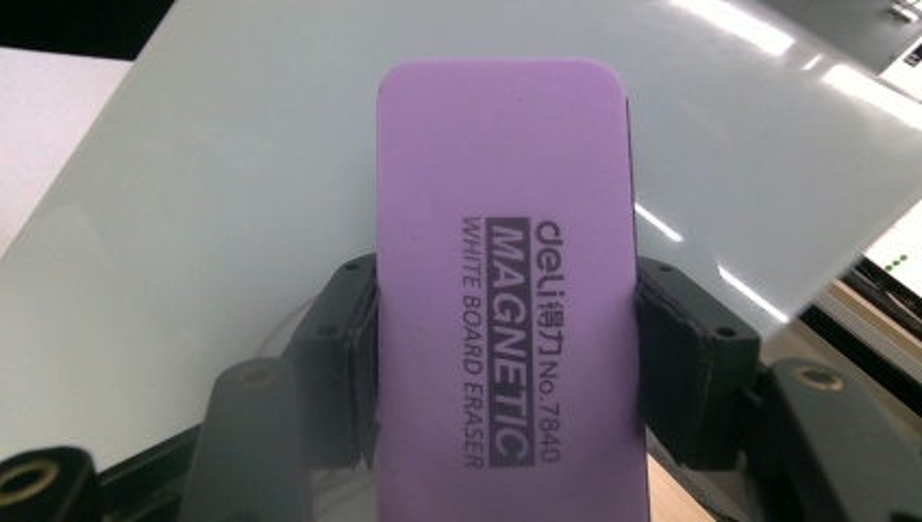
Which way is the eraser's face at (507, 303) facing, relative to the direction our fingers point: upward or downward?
upward
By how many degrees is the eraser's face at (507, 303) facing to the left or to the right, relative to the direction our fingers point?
3° to the left
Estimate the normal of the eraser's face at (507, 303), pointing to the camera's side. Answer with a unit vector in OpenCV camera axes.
[-0.04, -0.06, -1.00]
